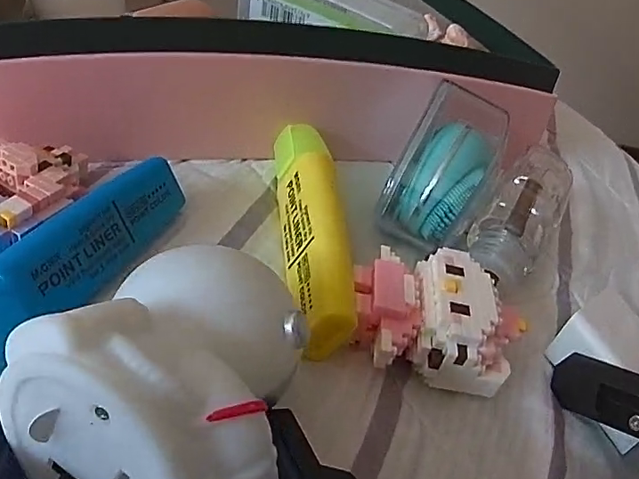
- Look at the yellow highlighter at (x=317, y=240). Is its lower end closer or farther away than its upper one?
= closer
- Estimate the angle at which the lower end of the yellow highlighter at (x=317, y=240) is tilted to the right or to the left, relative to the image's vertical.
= 9° right
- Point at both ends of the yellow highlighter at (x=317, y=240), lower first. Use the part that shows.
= (x=334, y=357) and (x=295, y=124)
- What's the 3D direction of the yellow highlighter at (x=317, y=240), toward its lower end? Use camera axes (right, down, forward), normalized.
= [0.12, 0.69, -0.71]
